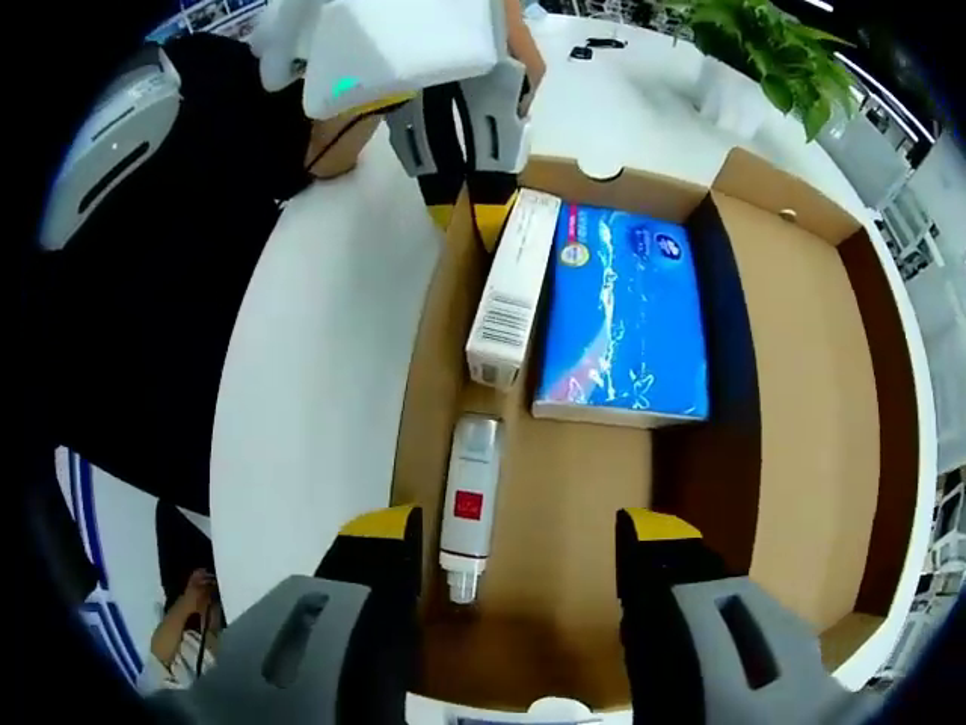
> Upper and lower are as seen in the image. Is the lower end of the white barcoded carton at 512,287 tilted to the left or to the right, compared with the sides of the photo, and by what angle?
left by 16 degrees
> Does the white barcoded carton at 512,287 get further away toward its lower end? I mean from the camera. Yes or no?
no
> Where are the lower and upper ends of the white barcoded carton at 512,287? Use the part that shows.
485,384 and 540,192
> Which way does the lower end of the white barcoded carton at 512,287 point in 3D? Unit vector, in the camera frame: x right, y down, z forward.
(-0.26, 0.92, -0.29)
